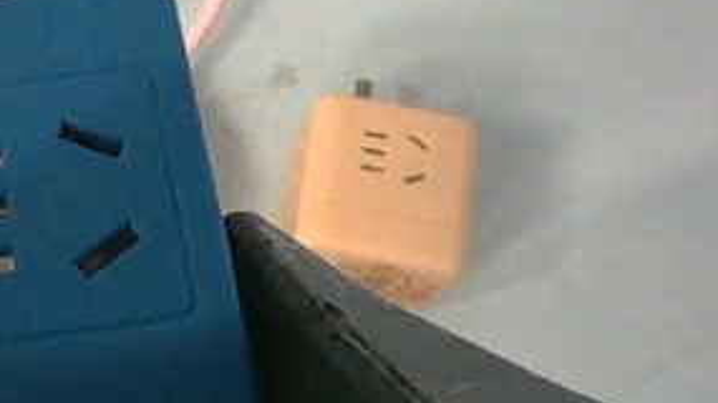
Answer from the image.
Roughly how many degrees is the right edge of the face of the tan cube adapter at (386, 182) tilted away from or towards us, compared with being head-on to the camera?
18° away from us
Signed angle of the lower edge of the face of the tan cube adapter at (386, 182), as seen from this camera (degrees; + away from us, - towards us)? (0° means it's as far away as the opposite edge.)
-21
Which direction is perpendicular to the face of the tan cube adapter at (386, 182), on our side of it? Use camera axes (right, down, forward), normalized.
x=0.28, y=-0.33, z=-0.90
